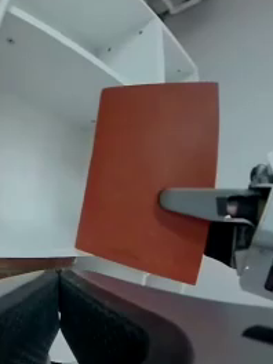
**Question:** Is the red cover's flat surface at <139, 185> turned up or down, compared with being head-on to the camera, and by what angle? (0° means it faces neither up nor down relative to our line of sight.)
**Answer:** 5 degrees up.

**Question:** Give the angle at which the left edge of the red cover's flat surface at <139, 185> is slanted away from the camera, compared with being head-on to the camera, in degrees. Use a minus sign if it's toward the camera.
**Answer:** 15

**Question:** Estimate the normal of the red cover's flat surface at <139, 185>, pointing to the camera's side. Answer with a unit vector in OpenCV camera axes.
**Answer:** x=-0.27, y=-0.10, z=-0.96

